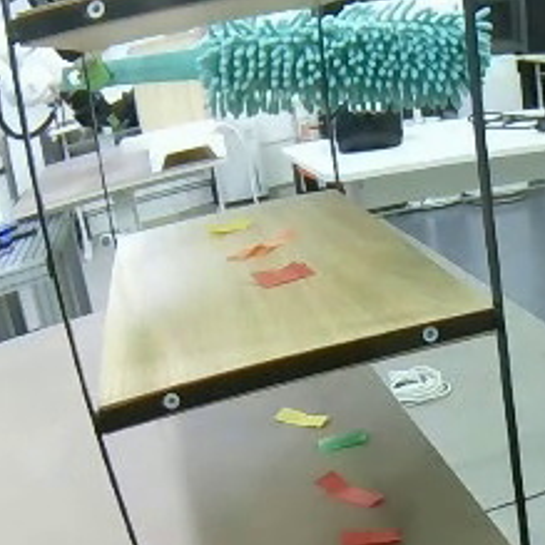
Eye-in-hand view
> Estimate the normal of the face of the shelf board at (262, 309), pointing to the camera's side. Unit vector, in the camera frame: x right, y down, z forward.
(-0.18, -0.95, -0.26)
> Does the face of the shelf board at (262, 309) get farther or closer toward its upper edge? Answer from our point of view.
Farther
